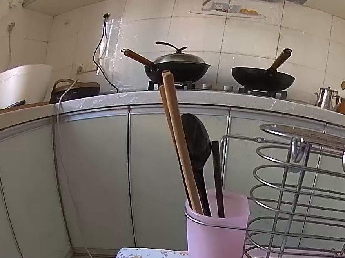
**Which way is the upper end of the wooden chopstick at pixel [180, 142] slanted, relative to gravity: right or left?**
left

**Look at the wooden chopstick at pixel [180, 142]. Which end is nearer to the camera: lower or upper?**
the upper end

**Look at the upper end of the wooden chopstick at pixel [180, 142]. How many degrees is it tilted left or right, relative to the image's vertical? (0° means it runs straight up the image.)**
13 deg left

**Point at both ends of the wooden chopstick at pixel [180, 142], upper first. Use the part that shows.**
[166, 70] and [198, 214]

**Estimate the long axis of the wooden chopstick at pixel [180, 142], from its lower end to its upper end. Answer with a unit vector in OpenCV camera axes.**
(-0.24, -0.97, -0.09)

